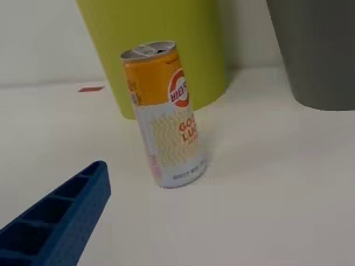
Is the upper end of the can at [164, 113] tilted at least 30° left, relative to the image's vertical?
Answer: Nope
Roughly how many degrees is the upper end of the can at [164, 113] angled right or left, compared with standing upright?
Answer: Right by 1°
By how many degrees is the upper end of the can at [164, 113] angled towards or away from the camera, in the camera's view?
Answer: Towards by 20°
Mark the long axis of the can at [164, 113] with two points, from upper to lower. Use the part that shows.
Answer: [147, 43] and [181, 185]
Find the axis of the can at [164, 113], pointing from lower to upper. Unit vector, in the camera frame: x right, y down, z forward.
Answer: [-0.22, -0.90, -0.38]
